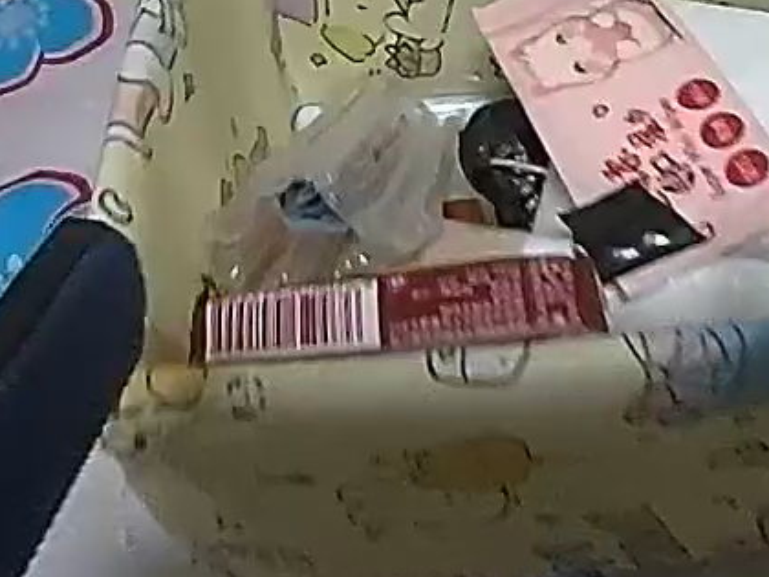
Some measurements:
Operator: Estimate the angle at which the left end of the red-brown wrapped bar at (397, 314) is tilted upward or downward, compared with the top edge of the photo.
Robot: 6° downward.
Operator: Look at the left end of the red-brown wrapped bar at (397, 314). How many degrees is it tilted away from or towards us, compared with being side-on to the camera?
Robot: 9° away from us.
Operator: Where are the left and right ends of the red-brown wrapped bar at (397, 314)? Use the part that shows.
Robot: (188, 333) and (605, 287)
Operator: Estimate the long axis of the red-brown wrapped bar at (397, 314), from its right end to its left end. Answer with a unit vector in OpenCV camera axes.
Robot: [-0.98, 0.12, 0.16]
